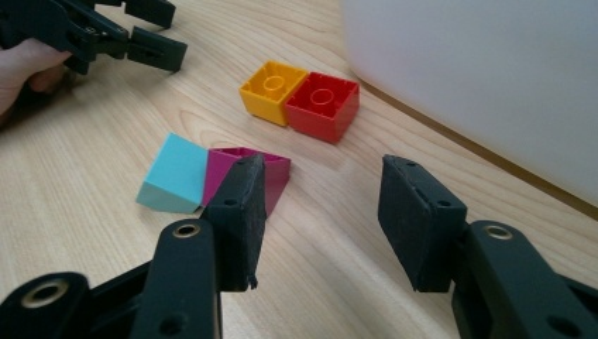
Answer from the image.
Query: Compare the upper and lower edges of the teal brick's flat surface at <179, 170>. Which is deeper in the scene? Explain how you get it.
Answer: Normal (right, down, forward): x=0.52, y=-0.33, z=-0.79
Result: Upper.
